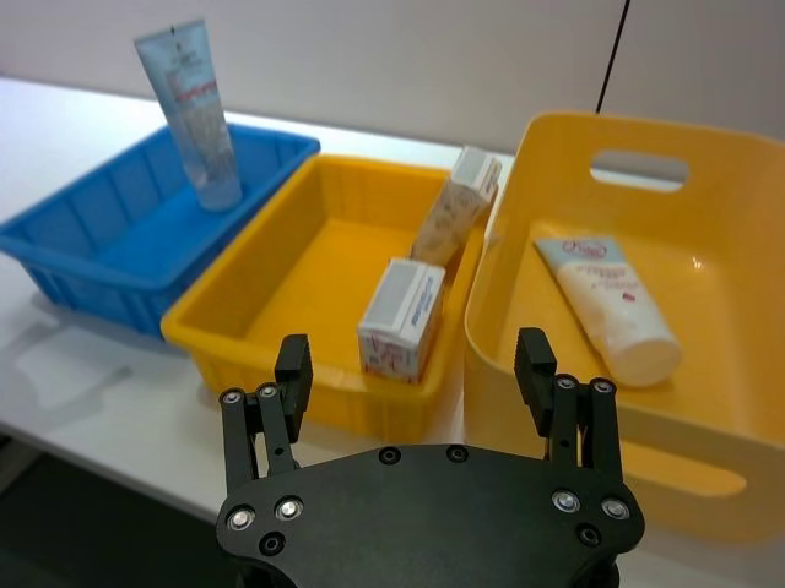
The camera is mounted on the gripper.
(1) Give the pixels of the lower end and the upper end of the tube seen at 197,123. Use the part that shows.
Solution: 224,209 and 164,25
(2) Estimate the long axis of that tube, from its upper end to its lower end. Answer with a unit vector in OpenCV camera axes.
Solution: [0.08, 0.78, 0.63]
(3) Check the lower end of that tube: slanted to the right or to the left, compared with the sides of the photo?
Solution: right
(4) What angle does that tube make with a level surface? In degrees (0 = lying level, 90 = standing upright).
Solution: 82 deg
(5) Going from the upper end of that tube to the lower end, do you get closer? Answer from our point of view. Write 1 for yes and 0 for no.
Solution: 0
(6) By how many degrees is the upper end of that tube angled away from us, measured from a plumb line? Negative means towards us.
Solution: 8
